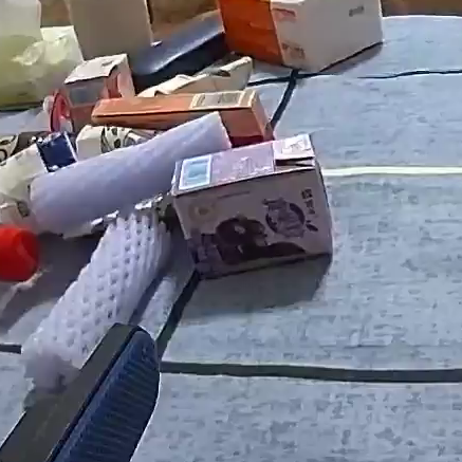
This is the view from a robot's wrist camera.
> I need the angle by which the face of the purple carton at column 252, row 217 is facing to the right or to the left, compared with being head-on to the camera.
0 degrees
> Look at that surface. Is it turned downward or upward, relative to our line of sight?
Downward
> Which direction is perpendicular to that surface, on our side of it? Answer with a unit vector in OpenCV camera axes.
x=-0.02, y=0.51, z=-0.86
